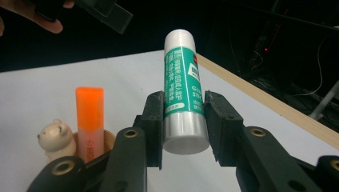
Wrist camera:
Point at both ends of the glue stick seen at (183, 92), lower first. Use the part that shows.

(186, 154) and (180, 29)

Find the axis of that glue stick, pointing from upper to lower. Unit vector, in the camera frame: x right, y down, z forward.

[-0.01, 0.81, -0.58]

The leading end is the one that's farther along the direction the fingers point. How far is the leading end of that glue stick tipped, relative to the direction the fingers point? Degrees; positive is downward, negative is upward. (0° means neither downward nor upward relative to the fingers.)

-36

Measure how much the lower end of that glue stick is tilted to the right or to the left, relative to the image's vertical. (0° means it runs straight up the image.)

2° to the right

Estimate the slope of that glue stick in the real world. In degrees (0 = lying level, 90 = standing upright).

18°

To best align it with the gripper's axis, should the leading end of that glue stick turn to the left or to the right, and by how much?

turn it 1° to the left

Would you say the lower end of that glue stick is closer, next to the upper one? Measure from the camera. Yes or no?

yes

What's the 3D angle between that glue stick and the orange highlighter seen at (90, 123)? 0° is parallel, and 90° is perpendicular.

60°

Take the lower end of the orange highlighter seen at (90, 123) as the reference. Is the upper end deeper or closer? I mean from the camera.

closer

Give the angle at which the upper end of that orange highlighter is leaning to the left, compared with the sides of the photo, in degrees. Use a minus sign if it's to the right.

3

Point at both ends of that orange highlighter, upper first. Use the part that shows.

(88, 87) and (92, 161)

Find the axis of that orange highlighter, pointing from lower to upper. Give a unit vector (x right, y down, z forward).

[0.15, -0.90, -0.40]

